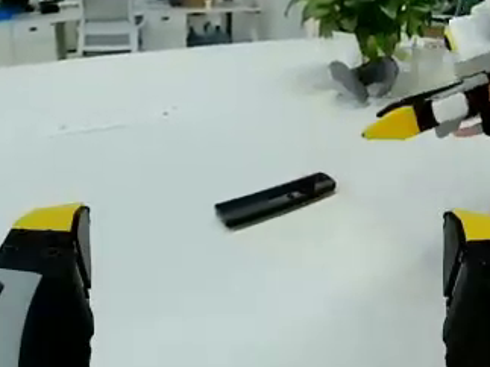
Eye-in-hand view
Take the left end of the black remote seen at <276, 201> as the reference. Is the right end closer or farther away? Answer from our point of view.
Farther away.
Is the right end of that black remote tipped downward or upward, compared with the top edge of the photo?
Upward.
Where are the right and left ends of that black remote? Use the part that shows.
<333, 179> and <218, 218>
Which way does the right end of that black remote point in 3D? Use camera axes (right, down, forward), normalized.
[0.90, -0.26, 0.35]
